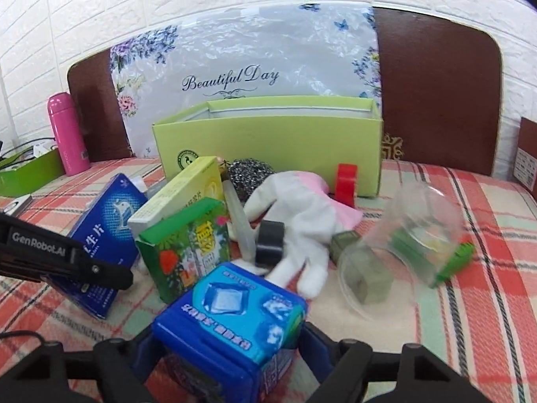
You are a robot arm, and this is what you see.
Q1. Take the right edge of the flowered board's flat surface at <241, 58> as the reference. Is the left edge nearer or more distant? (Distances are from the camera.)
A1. More distant

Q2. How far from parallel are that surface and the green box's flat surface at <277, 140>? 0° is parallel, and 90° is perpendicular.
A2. 5°

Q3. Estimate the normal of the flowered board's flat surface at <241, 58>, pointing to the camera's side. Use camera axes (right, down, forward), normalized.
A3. [-0.27, 0.42, -0.87]

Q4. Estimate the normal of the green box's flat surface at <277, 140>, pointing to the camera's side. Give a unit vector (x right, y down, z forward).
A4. [-0.29, 0.49, -0.82]

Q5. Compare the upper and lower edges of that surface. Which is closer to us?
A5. The upper edge

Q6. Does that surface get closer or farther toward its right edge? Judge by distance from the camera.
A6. Closer

